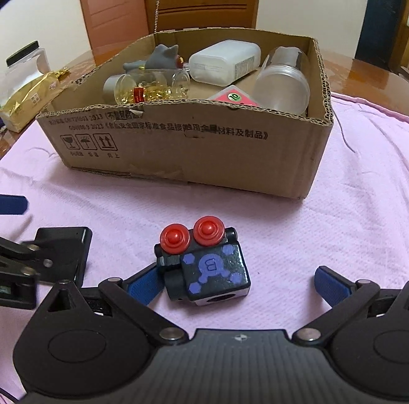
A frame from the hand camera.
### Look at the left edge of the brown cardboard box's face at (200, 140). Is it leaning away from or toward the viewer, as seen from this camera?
away

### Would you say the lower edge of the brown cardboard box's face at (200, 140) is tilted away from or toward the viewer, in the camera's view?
away

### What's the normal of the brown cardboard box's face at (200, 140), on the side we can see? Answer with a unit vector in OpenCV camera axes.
(-0.28, 0.80, -0.53)

